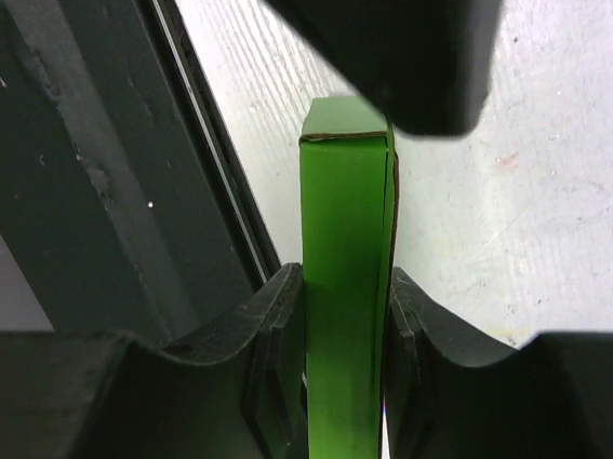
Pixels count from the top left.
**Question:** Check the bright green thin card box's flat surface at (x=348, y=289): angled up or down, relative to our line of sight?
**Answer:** down

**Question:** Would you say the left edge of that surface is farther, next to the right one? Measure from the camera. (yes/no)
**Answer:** yes

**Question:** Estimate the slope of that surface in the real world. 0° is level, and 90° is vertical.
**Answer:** 8°

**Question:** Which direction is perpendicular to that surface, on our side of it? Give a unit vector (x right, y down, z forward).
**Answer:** (-0.30, 0.29, -0.91)

